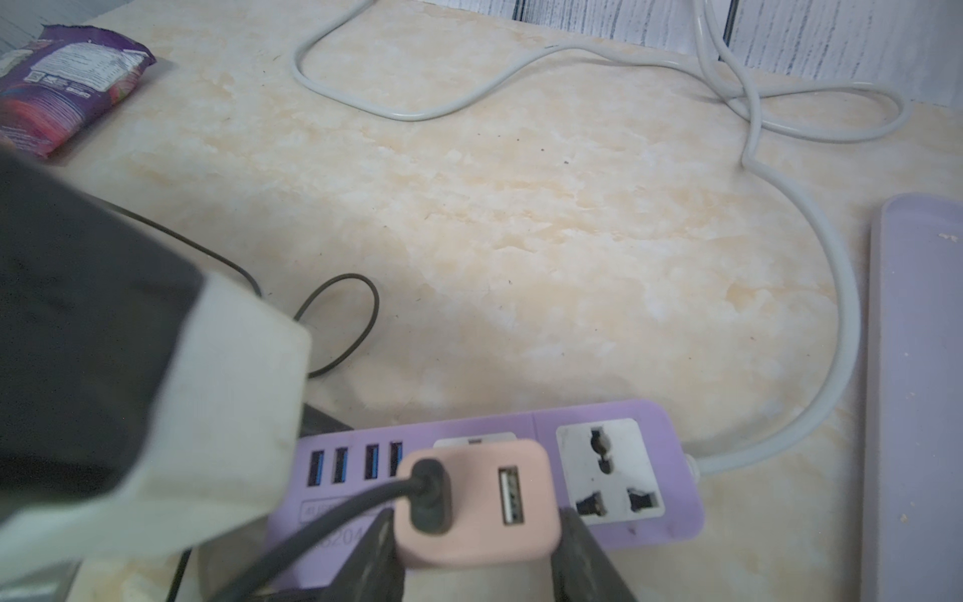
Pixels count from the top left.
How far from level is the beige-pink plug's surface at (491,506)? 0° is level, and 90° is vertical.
2 degrees.

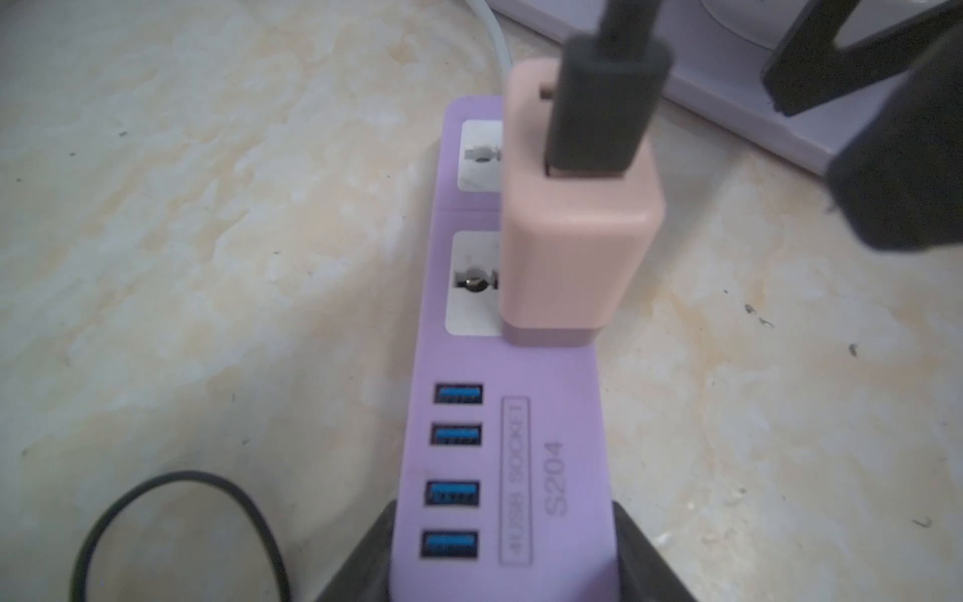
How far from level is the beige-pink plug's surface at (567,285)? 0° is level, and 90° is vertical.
83 degrees.

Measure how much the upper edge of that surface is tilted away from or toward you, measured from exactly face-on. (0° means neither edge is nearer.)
Toward me by 54 degrees.

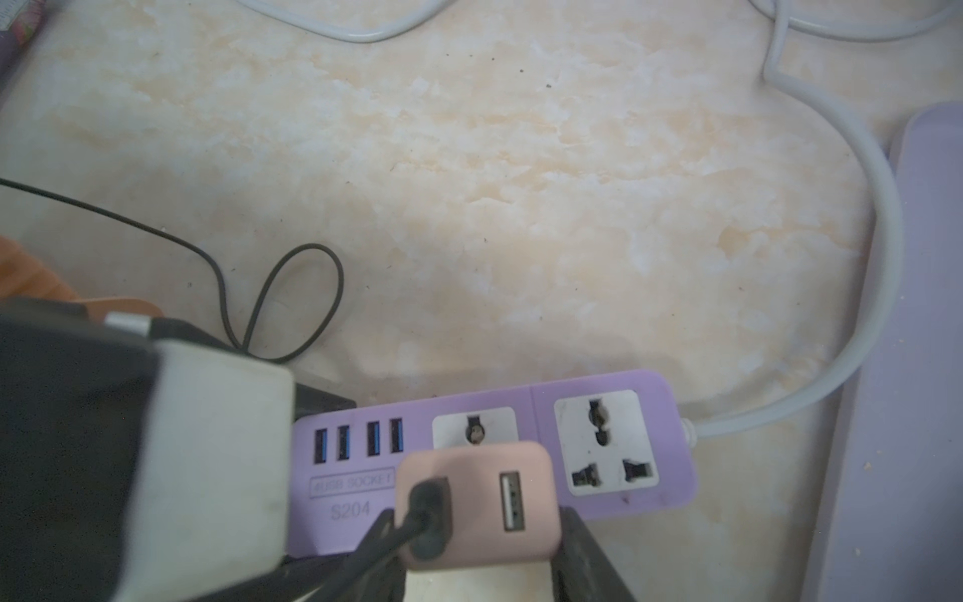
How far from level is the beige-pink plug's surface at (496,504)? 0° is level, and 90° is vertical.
2 degrees.

